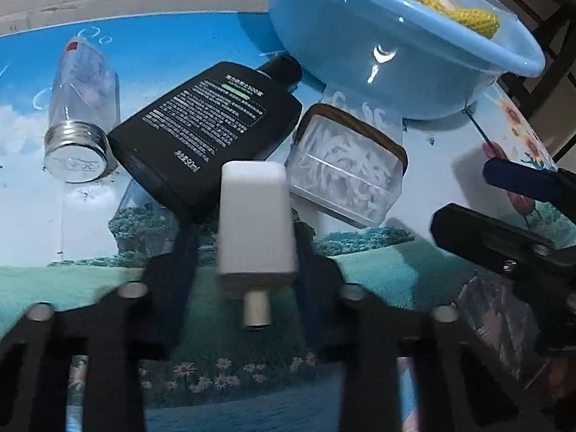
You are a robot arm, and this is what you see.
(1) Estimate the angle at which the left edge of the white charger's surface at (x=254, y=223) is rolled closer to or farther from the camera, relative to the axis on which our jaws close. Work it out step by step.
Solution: Normal (right, down, forward): [0.16, -0.48, -0.87]
Line between the fingertips: [0.99, -0.01, 0.16]
Result: Closer by 1°
